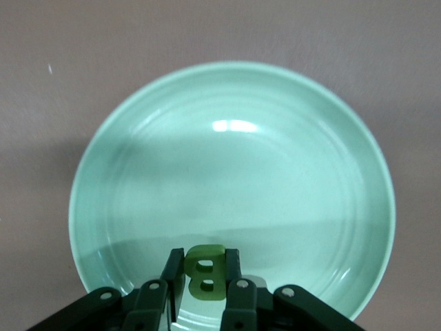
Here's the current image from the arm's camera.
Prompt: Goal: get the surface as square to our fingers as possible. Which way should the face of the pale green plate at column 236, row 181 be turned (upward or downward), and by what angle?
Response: turn it upward by 4°

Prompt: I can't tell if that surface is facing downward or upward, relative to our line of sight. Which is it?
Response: downward

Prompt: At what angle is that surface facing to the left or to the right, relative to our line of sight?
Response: to the right by 3°

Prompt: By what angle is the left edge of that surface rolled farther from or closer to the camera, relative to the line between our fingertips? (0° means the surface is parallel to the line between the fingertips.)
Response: farther from the camera by 1°

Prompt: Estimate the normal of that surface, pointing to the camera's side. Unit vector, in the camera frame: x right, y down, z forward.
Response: x=-0.01, y=0.17, z=-0.98

